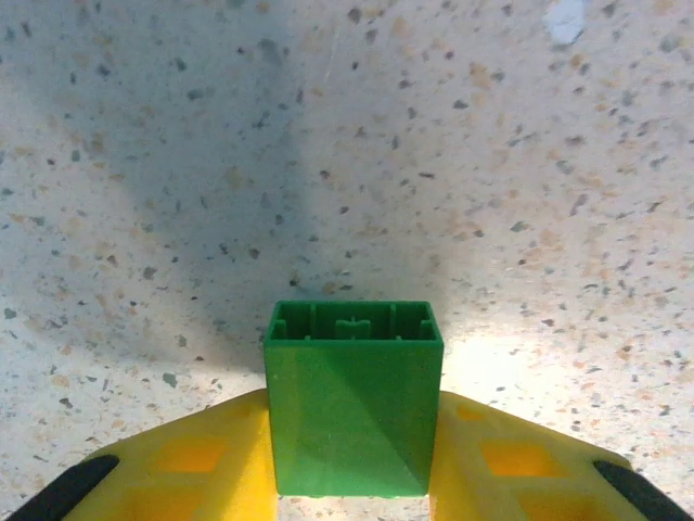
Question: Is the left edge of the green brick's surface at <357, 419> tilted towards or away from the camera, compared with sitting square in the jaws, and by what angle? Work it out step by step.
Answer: Normal (right, down, forward): x=-0.01, y=0.31, z=-0.95
Line between the fingertips: x=1.00, y=0.00, z=-0.02
Result: Towards by 1 deg.

